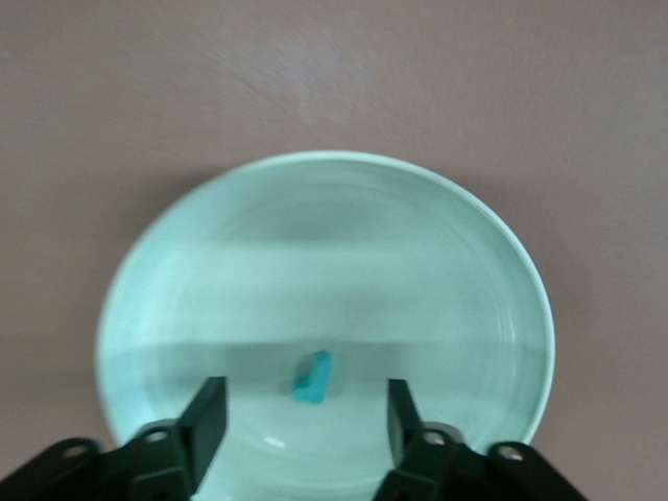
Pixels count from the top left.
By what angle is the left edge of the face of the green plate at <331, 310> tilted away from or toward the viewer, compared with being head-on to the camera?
0 deg
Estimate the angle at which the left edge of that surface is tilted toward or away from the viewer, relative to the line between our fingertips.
0 deg
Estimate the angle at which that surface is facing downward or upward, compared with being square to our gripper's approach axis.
9 deg downward
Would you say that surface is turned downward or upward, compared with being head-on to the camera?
Downward
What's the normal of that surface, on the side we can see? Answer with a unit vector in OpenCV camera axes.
[0.01, 0.26, -0.97]
